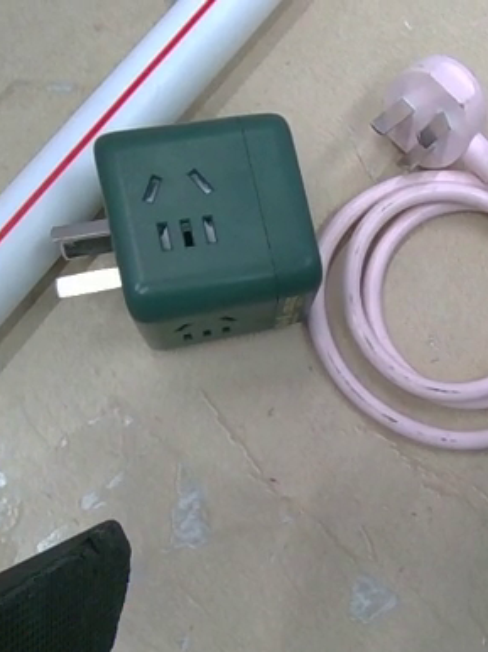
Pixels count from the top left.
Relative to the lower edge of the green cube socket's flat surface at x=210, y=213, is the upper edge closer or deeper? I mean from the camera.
Deeper.

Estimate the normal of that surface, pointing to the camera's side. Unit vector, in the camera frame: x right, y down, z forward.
x=0.04, y=-0.24, z=-0.97

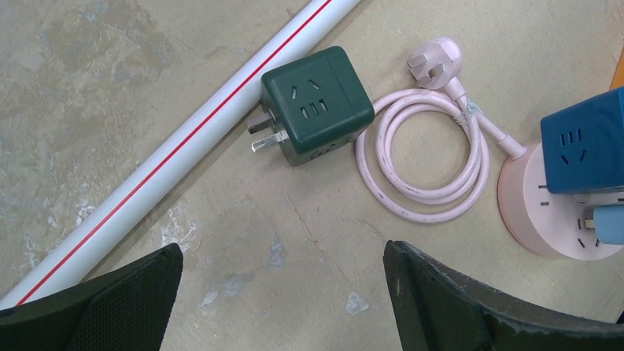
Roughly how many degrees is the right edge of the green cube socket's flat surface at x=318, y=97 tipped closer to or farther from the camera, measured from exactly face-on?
Farther by 9°.

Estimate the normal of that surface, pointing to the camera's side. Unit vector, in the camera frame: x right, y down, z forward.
x=0.14, y=-0.16, z=-0.98

